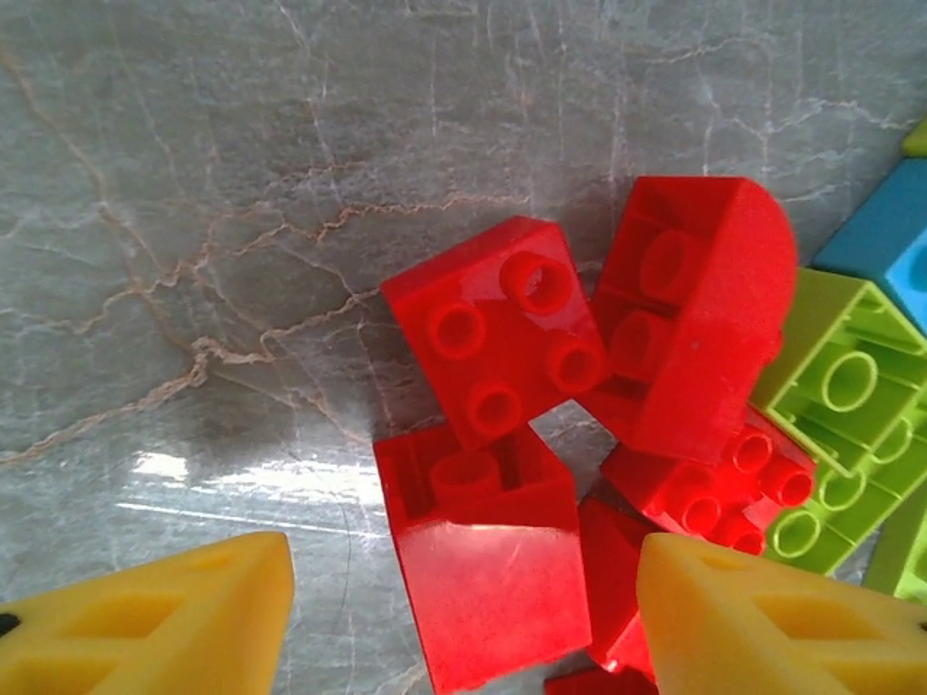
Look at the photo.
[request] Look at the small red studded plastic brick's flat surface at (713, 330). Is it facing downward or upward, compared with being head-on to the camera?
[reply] Down
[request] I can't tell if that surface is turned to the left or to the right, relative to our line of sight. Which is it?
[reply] Right
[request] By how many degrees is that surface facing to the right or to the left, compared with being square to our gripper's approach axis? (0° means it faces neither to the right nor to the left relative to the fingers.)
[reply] Right by 12 degrees
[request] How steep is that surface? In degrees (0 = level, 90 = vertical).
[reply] 2 degrees
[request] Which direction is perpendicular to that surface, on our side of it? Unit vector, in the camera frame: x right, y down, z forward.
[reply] (0.20, 0.27, -0.94)
